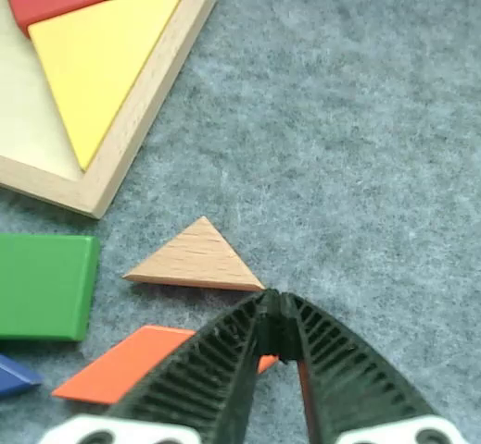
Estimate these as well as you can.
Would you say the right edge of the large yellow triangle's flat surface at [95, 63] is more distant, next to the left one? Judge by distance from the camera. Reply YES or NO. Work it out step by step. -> Normal (right, down, forward): (-0.10, -0.29, -0.95)
Result: NO
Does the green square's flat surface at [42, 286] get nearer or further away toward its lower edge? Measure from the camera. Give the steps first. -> Normal (right, down, forward): (-0.07, -0.31, -0.95)
Result: nearer
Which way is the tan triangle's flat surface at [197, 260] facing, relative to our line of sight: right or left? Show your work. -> Normal (right, down, forward): (-0.09, -0.29, -0.95)
Result: left
